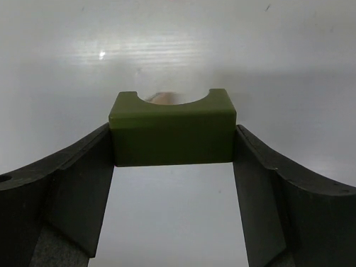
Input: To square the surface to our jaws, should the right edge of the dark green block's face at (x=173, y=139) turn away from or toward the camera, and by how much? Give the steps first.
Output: Normal (right, down, forward): x=0.01, y=0.51, z=-0.86
Line between the fingertips: x=1.00, y=0.01, z=-0.03
Result: turn it toward the camera by 2 degrees
